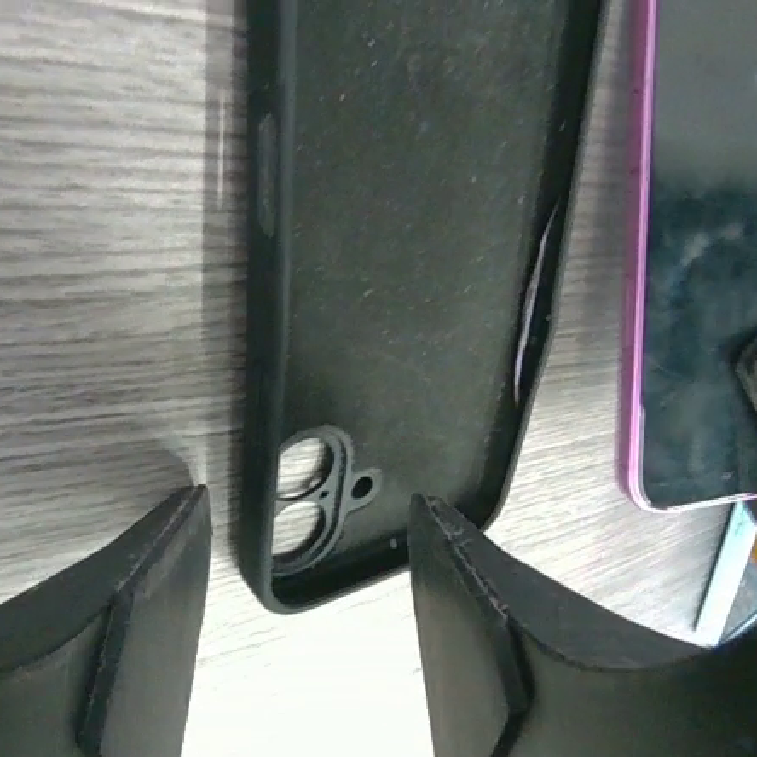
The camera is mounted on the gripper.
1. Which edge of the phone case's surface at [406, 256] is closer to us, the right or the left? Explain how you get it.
Normal (right, down, forward): x=0.60, y=0.41, z=-0.69
Result: Left
